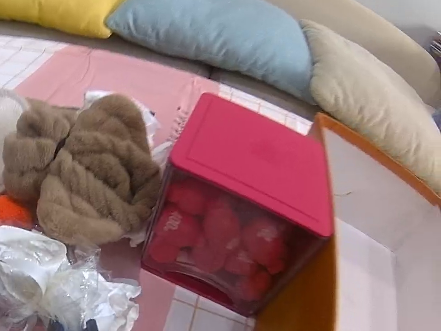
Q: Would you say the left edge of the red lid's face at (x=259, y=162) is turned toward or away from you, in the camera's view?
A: Toward.
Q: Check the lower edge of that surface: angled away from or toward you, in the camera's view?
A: Toward.
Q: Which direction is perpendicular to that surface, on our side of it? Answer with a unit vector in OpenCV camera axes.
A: [0.32, -0.74, -0.59]
